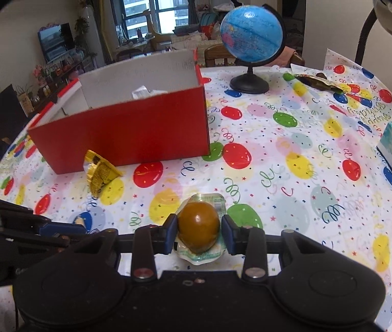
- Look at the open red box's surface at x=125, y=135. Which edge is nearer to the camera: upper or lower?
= the upper edge
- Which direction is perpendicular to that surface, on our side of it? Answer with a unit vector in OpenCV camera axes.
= [0.06, 0.78, -0.62]
